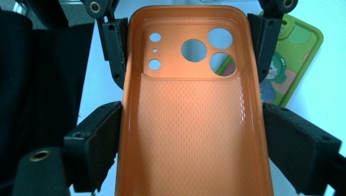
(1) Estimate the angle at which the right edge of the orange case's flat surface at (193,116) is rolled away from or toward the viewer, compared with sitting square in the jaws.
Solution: Toward by 1°.
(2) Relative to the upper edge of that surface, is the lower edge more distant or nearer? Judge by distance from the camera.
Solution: Nearer.
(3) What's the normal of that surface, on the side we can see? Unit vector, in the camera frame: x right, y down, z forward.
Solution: (-0.01, -0.28, -0.96)
